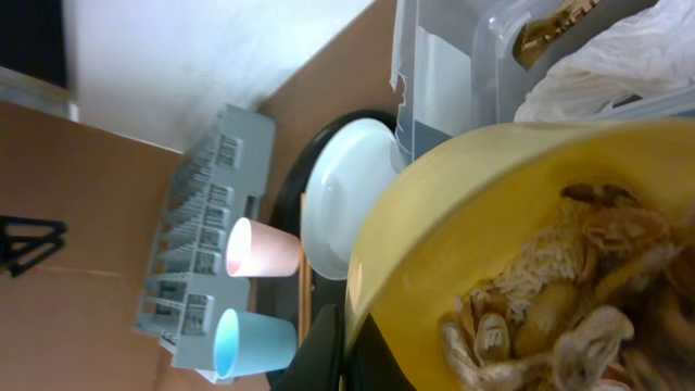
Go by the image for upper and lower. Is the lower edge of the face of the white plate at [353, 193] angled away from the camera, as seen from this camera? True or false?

False.

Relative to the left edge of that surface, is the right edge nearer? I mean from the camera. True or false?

True.

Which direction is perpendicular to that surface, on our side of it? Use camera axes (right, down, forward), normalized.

x=-0.79, y=-0.22, z=-0.57

